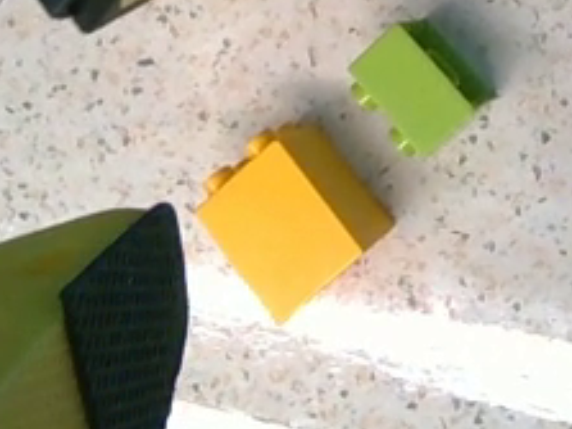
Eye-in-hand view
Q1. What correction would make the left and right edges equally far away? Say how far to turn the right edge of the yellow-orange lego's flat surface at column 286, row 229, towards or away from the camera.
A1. Turn it 21° away from the camera

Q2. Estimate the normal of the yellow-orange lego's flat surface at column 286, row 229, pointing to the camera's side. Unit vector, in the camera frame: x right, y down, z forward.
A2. (-0.35, 0.20, -0.91)

